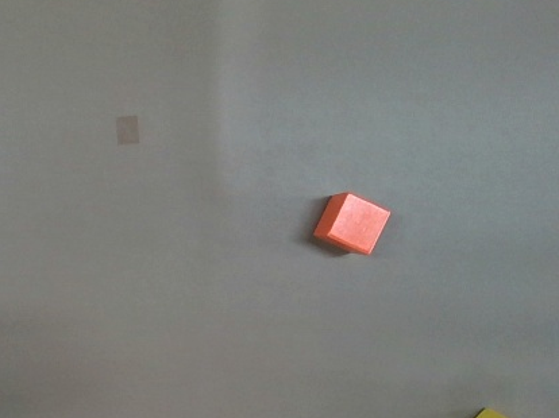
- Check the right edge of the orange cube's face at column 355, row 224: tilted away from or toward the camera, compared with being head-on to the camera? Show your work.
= Normal (right, down, forward): x=0.27, y=-0.07, z=-0.96
Result: Away
